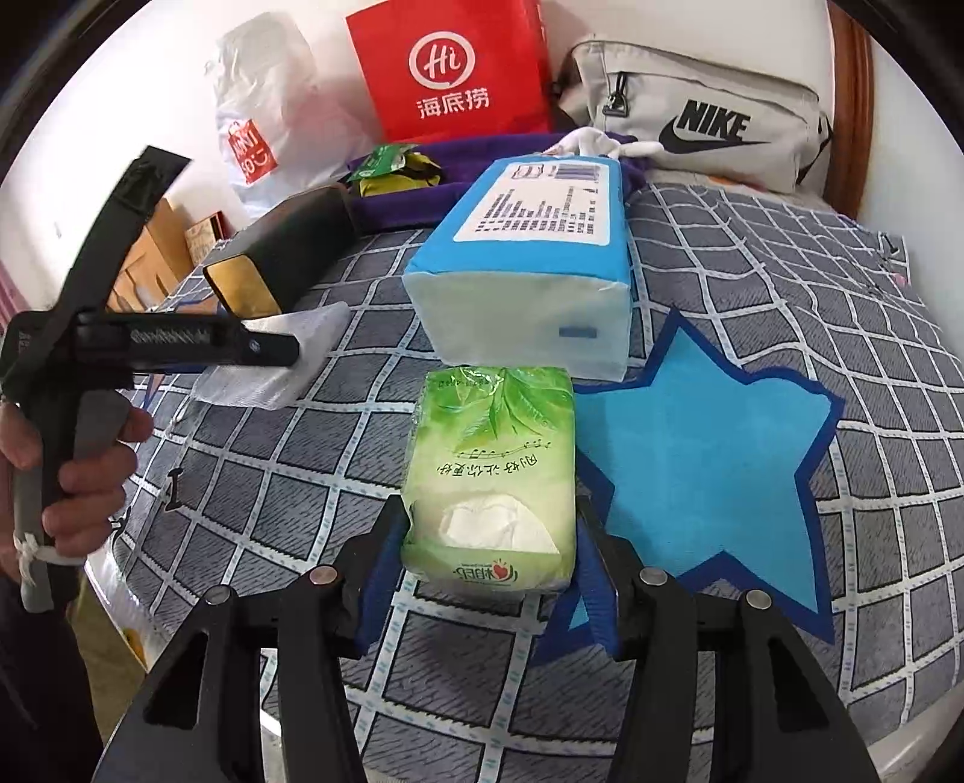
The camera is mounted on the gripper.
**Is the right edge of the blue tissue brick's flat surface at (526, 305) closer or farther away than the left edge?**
Closer

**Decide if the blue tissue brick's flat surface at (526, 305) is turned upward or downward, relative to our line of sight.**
Down

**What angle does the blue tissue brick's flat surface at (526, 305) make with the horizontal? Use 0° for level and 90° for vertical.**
90 deg

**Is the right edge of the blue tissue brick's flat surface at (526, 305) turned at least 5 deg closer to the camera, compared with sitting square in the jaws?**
Yep

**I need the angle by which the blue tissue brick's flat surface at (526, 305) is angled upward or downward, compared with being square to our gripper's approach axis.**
40 deg down

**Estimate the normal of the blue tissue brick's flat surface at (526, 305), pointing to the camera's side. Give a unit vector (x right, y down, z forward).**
(-0.27, 0.76, -0.60)

